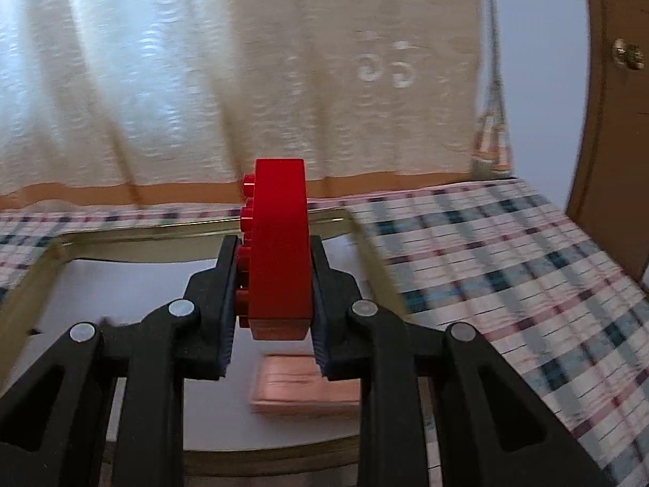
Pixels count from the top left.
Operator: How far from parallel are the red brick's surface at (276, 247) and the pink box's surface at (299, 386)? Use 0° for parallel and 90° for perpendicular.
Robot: 27°.
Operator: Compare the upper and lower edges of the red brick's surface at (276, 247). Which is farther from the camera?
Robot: Upper.
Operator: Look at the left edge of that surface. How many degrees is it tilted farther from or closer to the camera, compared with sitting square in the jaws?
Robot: Farther by 2°.
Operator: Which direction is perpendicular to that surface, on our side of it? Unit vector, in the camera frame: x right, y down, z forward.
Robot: (0.11, -0.48, -0.87)
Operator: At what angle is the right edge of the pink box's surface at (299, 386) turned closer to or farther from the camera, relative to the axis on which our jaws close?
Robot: Closer by 6°.
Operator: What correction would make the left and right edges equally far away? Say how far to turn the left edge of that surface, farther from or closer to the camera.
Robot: Turn it closer to the camera by 3°.
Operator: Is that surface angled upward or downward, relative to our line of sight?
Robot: Up.
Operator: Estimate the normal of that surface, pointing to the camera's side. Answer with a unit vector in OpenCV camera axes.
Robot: (-0.03, -0.82, -0.58)
